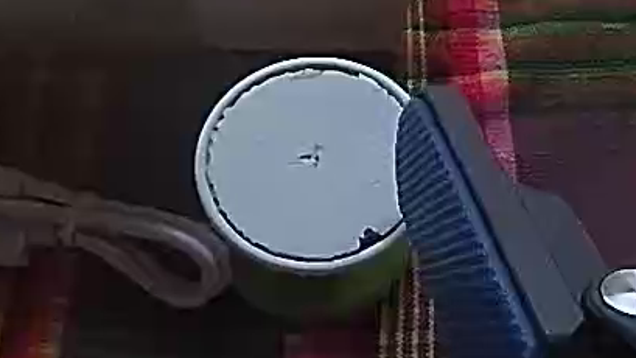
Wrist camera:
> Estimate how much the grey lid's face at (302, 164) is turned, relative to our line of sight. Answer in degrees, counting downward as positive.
-25
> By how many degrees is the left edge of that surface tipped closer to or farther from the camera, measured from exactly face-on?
0°
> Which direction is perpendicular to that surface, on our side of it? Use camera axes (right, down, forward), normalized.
x=0.02, y=-0.41, z=-0.91
